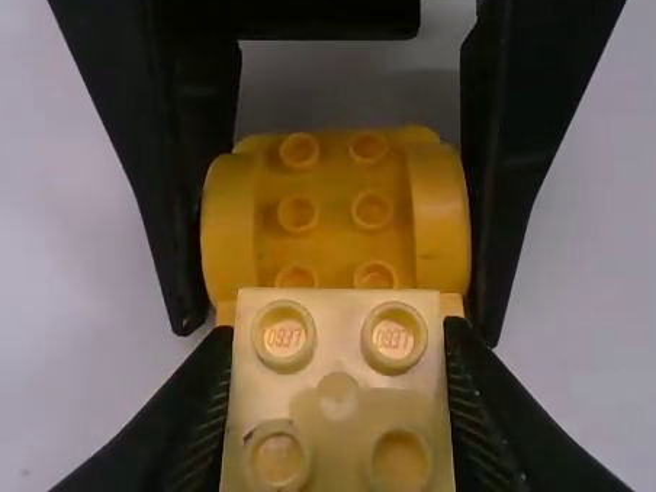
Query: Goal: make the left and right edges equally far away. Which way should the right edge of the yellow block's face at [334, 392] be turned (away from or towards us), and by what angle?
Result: turn it 2 deg away from us
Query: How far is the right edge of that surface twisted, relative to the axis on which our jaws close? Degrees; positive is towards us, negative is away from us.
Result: 1
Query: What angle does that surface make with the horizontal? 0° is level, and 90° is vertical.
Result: 3 deg
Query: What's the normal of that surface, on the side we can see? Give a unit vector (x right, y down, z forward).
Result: (-0.04, -0.32, -0.95)
